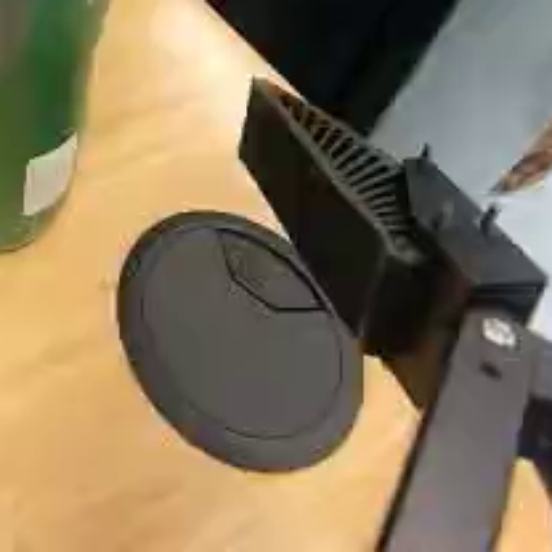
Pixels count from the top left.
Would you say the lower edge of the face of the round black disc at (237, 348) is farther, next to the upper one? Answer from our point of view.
Nope
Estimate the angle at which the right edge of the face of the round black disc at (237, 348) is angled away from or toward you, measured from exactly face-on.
19 degrees away from me
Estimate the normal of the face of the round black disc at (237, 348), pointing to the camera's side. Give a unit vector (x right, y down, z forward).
[0.33, -0.45, -0.83]
